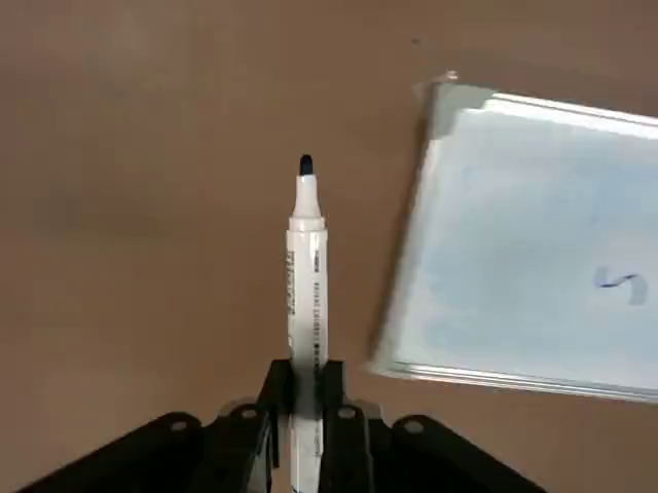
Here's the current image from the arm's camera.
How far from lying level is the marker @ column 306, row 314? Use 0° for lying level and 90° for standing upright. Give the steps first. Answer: Ends: lower column 306, row 492; upper column 306, row 155
Axis, upper to lower (right, down, forward): (-0.01, 1.00, 0.08)
Up: (0.00, 0.35, -0.94)
Result: 16 degrees.
